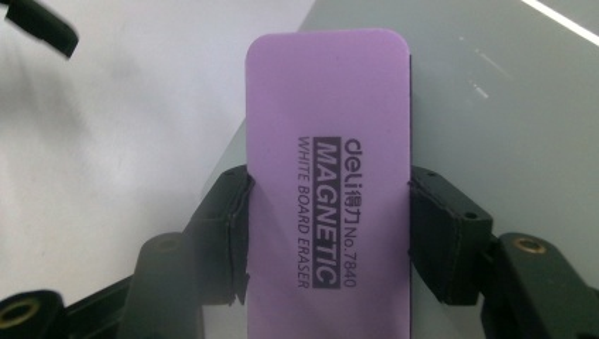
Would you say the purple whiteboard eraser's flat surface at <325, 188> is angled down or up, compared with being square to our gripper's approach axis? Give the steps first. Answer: Normal (right, down, forward): x=-0.12, y=0.03, z=-0.99
Fingers: x=-0.01, y=-0.31, z=0.95
Result: Up.
